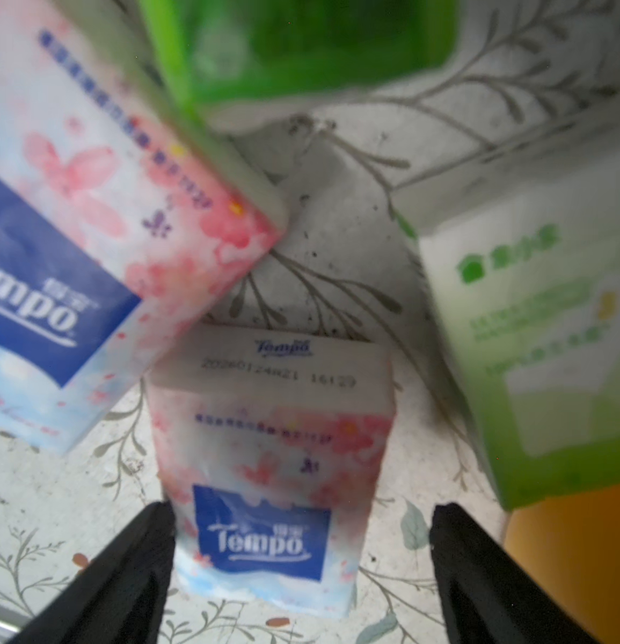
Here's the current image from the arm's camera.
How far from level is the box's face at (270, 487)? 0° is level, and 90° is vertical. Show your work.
Normal (right, down, forward): [-0.06, 0.43, -0.90]
Up: [0.00, 0.46, -0.89]
Result: 4°
